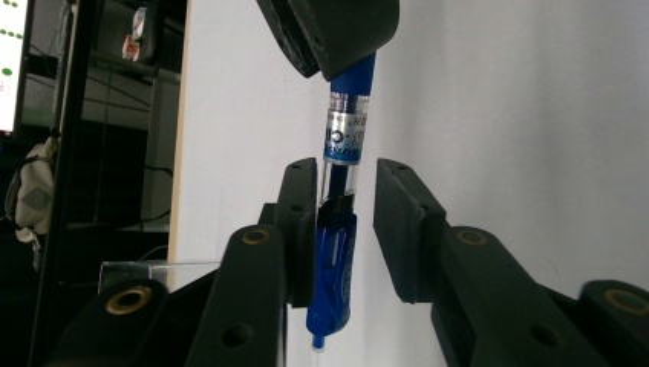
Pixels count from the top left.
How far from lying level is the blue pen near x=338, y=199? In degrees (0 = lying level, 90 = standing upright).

14°

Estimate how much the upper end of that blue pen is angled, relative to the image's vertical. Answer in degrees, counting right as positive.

5

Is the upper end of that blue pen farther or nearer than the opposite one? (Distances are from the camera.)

Nearer

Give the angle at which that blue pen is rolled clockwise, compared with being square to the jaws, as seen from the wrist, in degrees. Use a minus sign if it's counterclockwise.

4

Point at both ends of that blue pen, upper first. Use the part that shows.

x=352, y=52 and x=324, y=351

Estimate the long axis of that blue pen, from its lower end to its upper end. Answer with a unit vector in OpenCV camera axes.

x=0.07, y=-0.94, z=-0.33

